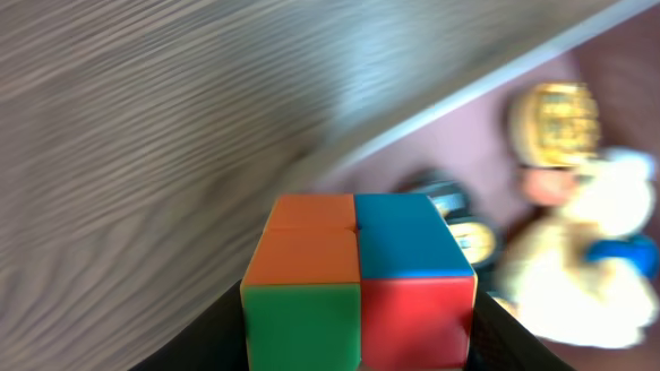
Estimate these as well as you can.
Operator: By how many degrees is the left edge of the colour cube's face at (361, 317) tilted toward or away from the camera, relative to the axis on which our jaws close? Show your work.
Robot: Normal (right, down, forward): (0.01, 0.25, -0.97)
Line between the fingertips: (1.00, 0.01, -0.09)
Result: 6° toward the camera
